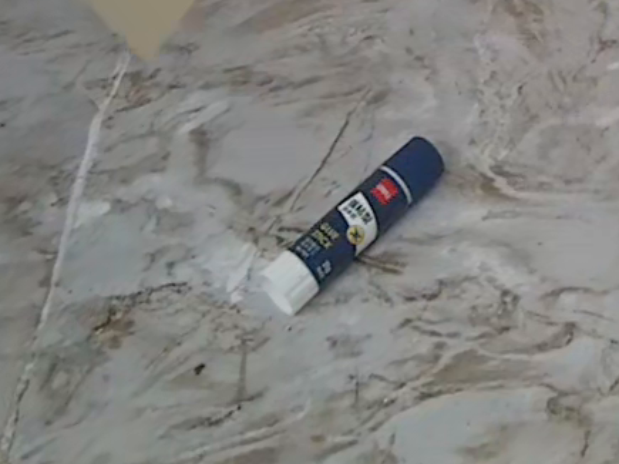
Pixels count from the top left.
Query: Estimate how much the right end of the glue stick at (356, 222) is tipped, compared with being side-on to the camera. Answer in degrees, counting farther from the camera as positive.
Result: 18
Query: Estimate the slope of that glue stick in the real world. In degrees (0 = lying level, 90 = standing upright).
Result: 0°.
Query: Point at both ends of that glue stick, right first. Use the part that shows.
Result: (437, 148) and (268, 303)
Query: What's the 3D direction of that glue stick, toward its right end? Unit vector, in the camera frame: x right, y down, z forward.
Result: [0.73, -0.62, 0.27]
